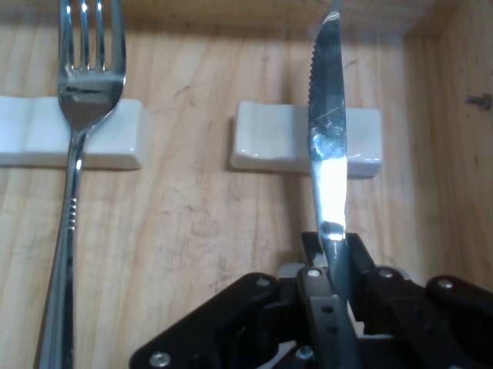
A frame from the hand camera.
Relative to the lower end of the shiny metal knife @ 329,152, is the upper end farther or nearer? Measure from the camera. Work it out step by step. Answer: Ends: upper 324,1; lower 334,297
Axis, lower to upper (right, down, forward): (0.02, -0.95, 0.30)
Result: Farther.
